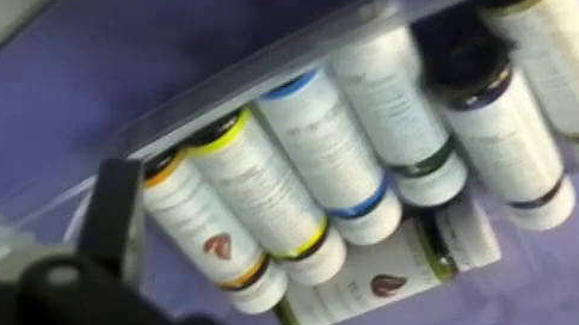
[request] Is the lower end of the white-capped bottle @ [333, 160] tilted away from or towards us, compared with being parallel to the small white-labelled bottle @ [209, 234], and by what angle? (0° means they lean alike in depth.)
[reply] 2° away
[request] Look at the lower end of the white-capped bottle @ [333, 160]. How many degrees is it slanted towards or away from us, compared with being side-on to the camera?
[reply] 46° away
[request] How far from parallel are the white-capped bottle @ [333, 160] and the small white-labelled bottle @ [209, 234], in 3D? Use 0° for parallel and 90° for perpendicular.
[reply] 2°
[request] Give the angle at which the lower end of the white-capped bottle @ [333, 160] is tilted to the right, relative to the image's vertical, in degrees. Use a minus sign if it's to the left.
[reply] 31
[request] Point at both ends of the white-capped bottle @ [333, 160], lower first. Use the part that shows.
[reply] [381, 240] and [285, 82]
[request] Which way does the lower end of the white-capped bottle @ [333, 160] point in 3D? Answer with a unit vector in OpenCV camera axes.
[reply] (0.39, 0.60, 0.69)
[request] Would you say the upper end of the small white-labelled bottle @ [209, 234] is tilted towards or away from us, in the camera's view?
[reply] towards
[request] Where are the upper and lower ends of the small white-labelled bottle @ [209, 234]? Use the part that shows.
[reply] [147, 162] and [272, 307]
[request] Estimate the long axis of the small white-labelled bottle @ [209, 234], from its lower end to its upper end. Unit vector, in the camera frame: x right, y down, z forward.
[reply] (-0.43, -0.60, -0.67)
